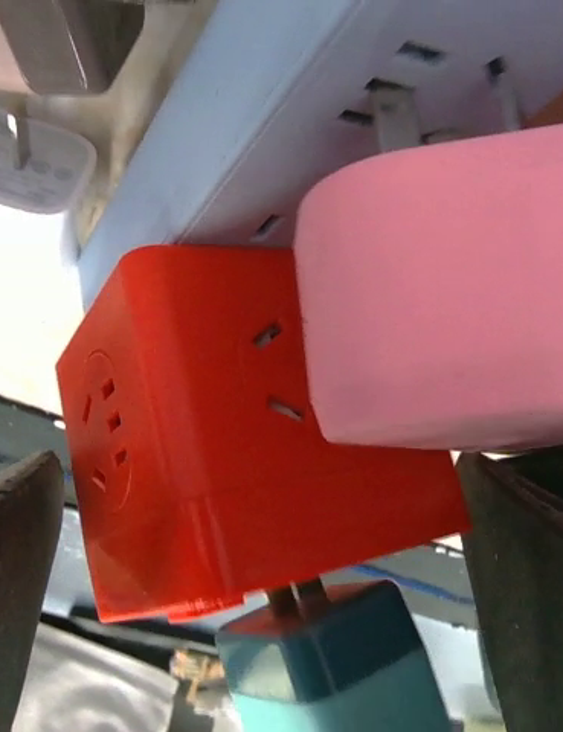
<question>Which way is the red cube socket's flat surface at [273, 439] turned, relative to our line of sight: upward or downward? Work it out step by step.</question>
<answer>Normal (right, down, forward): [0.44, -0.31, -0.84]
Result: upward</answer>
